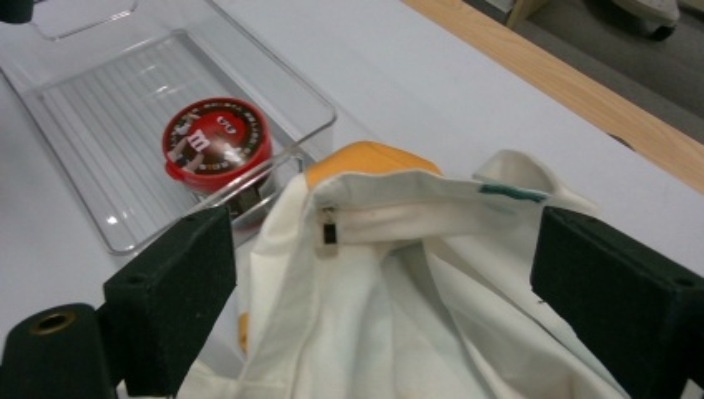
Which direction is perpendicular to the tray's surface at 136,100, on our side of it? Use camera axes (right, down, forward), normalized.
x=0.07, y=-0.50, z=-0.86
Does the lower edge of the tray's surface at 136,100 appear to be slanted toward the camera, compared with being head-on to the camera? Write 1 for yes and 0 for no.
1
